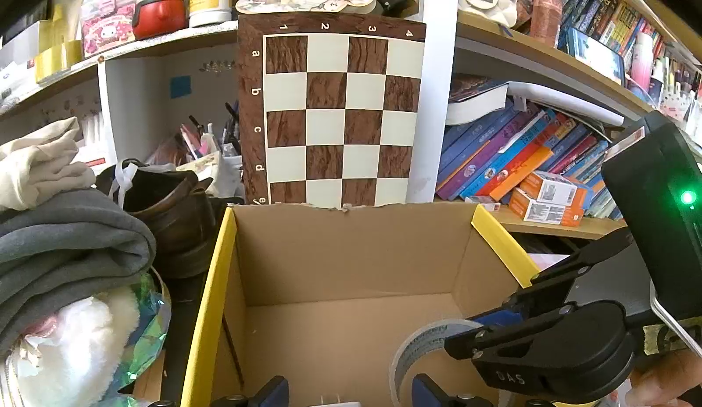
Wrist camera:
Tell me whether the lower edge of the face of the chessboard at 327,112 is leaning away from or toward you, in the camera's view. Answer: away from me
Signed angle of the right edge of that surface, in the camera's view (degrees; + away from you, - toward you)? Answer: 8
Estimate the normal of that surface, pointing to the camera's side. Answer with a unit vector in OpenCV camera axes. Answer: (0.20, 0.41, -0.89)
